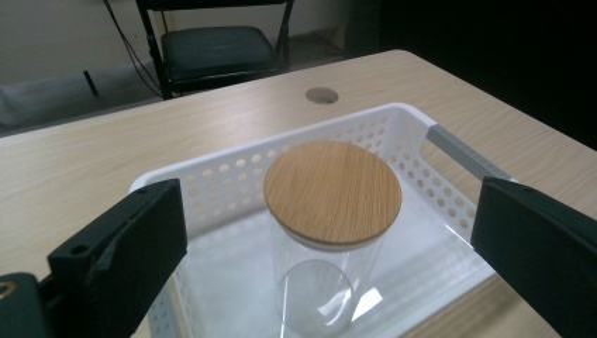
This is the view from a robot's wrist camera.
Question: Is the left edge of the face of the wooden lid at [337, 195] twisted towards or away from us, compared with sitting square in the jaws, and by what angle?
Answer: 3° towards us

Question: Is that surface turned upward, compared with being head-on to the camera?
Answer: yes

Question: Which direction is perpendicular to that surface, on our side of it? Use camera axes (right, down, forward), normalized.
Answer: [0.04, -0.72, -0.69]

